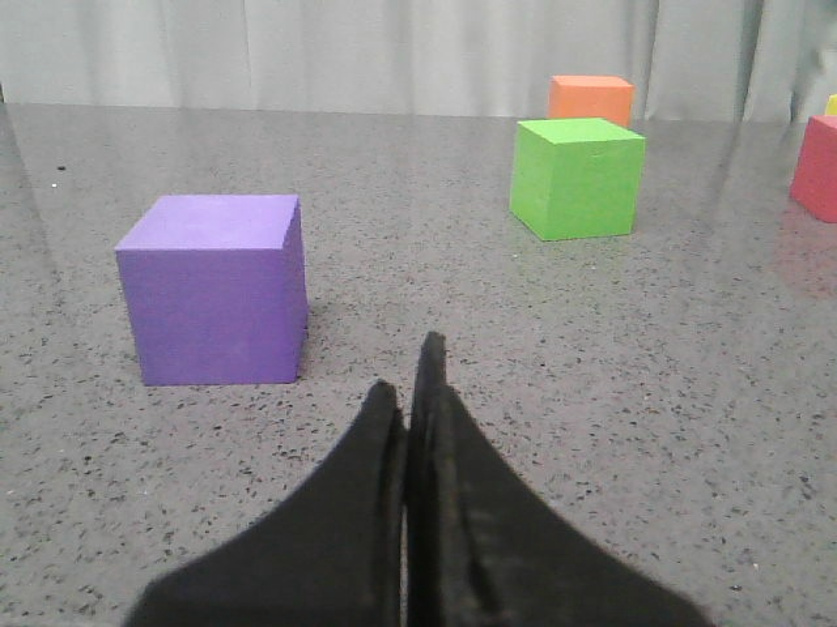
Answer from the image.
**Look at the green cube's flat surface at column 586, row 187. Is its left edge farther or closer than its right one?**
closer

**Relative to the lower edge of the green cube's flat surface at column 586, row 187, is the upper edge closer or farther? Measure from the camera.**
closer

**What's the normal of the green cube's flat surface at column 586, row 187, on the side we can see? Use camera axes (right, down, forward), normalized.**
(0.21, 0.47, -0.86)

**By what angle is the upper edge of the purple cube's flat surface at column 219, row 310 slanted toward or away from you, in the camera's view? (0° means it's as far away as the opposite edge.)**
toward me by 28°

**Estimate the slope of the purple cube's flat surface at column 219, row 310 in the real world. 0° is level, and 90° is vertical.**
89°

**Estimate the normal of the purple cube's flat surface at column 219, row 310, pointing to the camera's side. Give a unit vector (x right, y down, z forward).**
(0.05, 0.47, -0.88)

